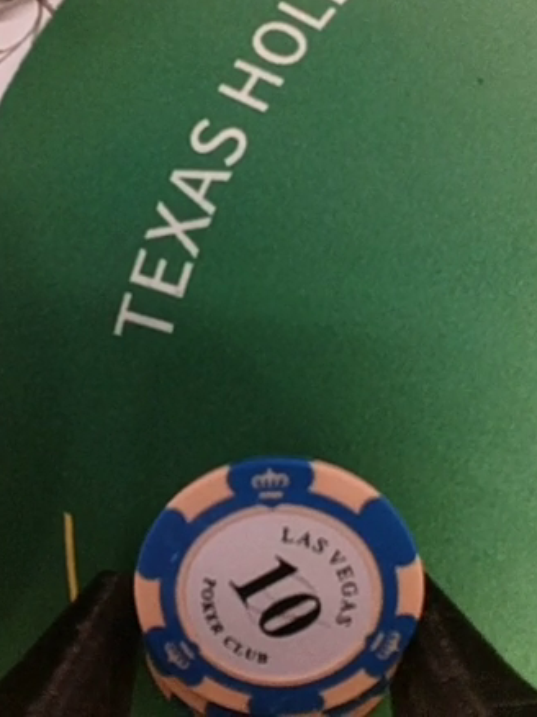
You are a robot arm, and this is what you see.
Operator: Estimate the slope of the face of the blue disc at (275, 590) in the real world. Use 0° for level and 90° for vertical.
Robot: 3°
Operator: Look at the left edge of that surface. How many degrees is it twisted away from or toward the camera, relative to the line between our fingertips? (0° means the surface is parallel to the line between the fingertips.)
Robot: away by 3°
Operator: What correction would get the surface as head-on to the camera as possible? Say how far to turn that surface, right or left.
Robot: turn it right by 2°
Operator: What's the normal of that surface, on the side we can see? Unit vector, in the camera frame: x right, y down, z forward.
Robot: (-0.04, -0.02, -1.00)
